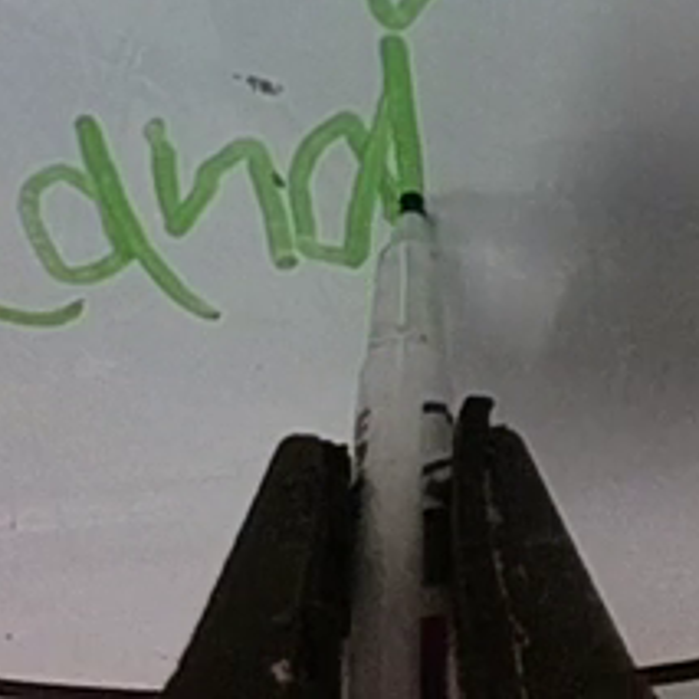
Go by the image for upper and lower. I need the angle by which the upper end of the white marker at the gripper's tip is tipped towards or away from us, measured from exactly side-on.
away by 60°
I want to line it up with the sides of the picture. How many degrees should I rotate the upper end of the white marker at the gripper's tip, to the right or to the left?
turn it left by 1°
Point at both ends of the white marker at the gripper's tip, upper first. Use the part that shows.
column 406, row 195 and column 400, row 698
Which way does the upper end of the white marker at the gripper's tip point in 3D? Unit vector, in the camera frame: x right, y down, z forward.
[0.05, -0.49, 0.87]
